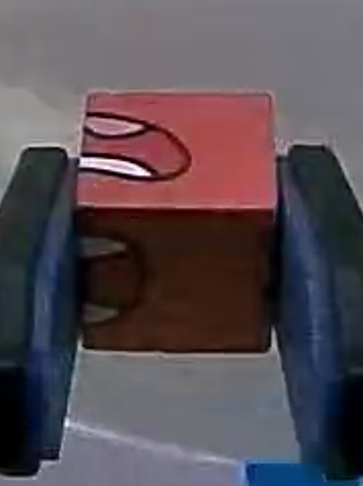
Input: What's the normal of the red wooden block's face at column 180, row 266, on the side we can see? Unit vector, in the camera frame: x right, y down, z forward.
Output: x=-0.03, y=0.46, z=-0.89
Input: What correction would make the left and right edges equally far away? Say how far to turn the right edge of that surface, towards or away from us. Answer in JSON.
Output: {"turn": "away", "degrees": 2}
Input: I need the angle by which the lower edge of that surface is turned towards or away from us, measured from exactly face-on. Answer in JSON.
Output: {"direction": "away", "degrees": 28}
